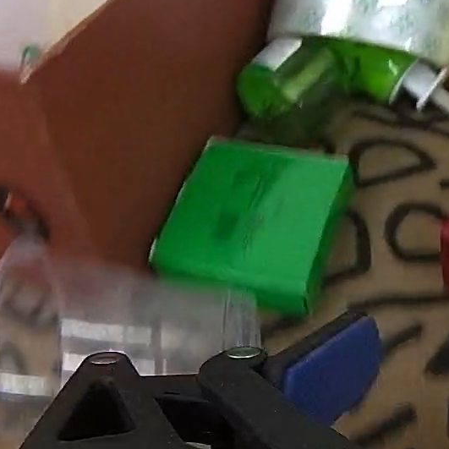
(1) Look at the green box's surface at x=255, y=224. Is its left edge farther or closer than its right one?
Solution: farther
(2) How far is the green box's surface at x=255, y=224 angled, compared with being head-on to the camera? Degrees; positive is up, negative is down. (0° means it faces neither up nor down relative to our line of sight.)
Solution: 39
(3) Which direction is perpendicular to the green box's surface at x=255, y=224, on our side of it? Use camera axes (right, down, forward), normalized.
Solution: (-0.20, -0.62, -0.76)
